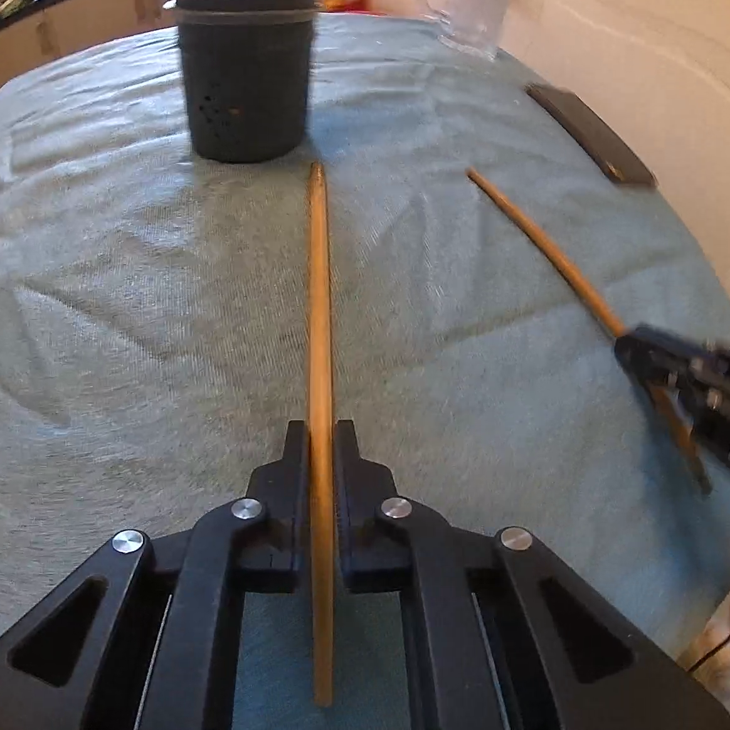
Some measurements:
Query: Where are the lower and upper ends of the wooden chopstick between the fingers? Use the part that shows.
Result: x=325, y=706 and x=317, y=162
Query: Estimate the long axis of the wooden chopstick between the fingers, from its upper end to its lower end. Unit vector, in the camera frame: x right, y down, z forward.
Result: x=0.07, y=0.90, z=-0.44
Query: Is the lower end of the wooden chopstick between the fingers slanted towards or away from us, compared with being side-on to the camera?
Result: Towards.
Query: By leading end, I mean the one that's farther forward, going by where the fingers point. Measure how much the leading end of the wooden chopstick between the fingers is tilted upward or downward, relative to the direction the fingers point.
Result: 44 degrees up.
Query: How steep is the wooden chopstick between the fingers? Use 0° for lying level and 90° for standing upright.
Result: 2 degrees.
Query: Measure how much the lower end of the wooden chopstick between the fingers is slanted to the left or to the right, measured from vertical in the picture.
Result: 1 degree right.
